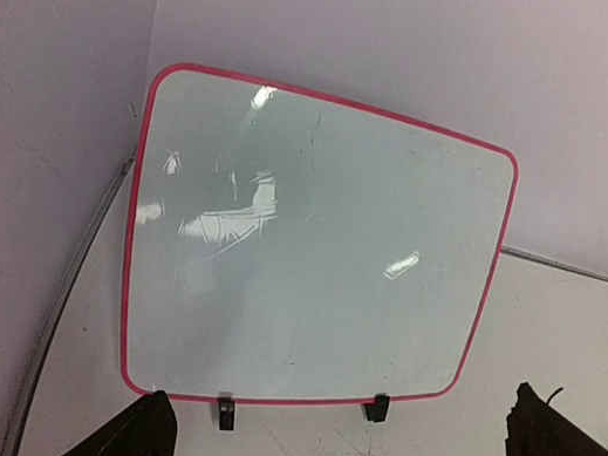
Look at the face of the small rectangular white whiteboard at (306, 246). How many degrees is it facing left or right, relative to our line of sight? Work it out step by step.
Normal (right, down, forward): x=0.24, y=0.31, z=-0.92
Result: right by 15°
